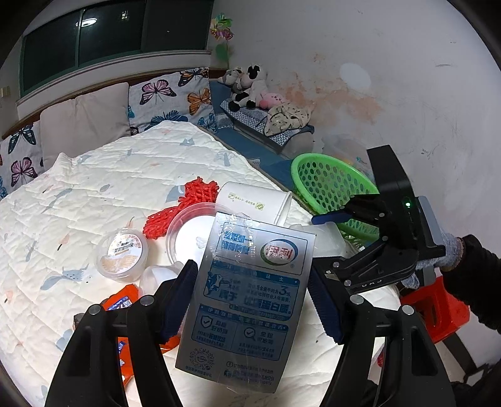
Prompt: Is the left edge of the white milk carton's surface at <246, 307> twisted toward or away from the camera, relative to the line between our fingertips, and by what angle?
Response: away from the camera by 2°

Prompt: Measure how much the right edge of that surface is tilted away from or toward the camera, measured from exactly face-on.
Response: toward the camera by 2°

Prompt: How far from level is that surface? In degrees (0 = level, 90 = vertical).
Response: 22°

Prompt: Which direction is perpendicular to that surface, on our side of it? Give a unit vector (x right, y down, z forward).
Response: (-0.02, -0.47, -0.88)

